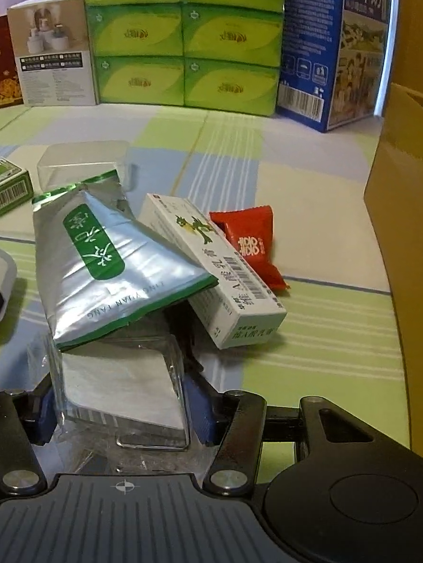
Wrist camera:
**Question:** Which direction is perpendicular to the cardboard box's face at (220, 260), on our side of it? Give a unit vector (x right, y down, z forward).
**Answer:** x=0.31, y=-0.76, z=-0.57

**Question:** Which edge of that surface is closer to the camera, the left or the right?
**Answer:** The left edge

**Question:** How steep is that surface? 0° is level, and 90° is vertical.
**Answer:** 16°

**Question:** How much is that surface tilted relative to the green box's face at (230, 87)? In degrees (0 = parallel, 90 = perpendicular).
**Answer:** 79°

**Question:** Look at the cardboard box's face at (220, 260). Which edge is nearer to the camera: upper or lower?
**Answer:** The lower edge

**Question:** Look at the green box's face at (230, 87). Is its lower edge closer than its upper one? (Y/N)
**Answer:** N

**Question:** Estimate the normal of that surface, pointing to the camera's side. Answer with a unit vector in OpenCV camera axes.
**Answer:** x=-0.13, y=0.71, z=-0.69

